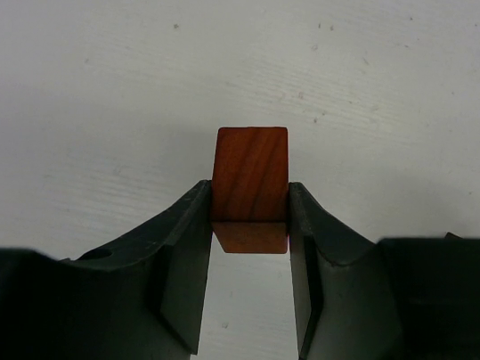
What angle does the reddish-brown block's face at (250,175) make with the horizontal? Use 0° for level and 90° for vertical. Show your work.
Normal (right, down, forward): (-0.15, -0.32, -0.94)
Up: (0.04, 0.16, -0.99)
Result: 30 degrees

